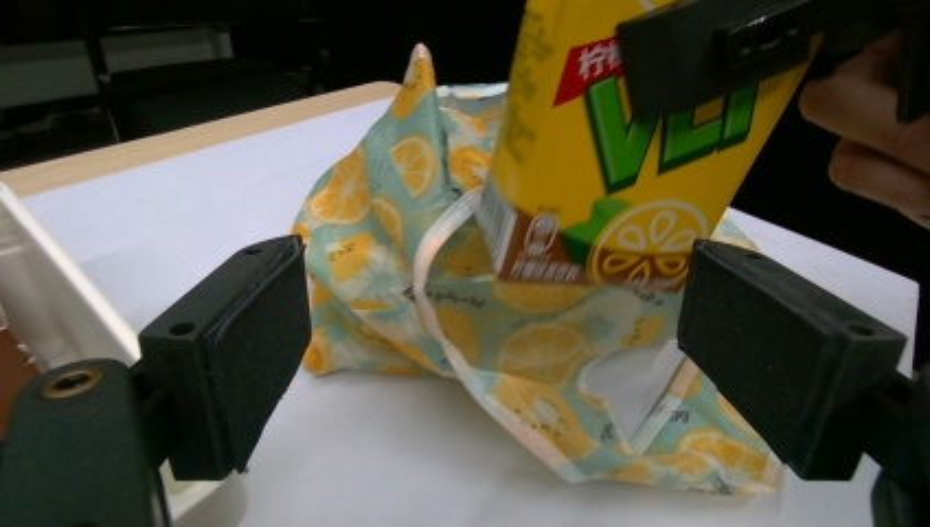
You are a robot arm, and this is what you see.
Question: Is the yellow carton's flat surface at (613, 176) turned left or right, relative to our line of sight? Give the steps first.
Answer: Normal (right, down, forward): [0.07, 0.54, -0.84]
Result: Right

